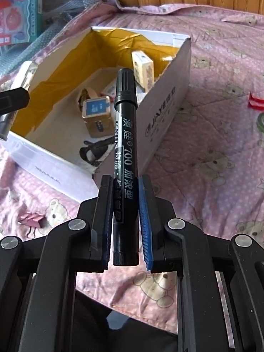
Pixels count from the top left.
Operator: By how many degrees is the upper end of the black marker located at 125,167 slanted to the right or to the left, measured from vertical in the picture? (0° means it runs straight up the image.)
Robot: 0°.
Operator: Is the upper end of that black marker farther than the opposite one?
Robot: Yes.
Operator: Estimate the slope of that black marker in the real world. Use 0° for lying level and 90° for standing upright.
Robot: 12°.
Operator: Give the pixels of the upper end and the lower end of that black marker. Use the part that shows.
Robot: 124,68 and 126,265
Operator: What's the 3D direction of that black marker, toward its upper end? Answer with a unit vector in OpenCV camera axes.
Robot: [-0.02, -0.95, 0.30]
